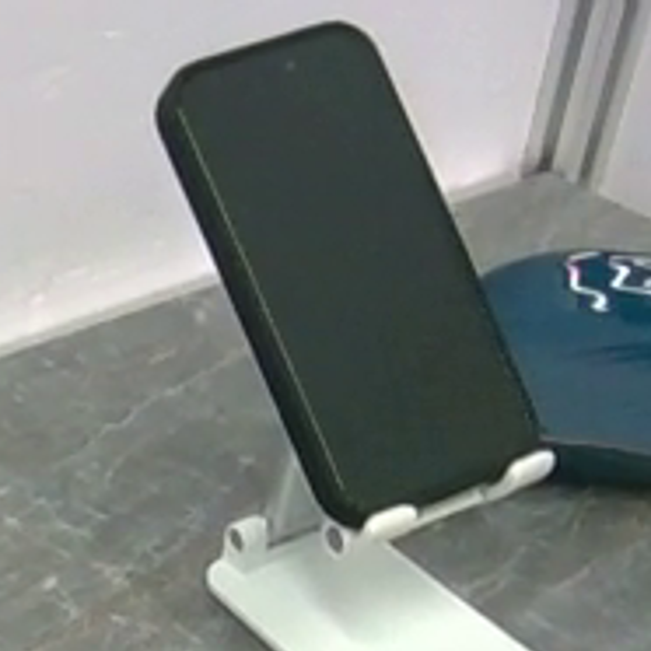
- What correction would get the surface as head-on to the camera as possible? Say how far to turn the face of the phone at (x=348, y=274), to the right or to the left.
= Turn it 29 degrees to the left
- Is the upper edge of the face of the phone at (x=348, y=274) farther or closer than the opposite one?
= Farther
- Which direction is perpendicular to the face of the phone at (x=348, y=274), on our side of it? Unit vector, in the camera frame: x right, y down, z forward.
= (0.43, -0.39, -0.81)
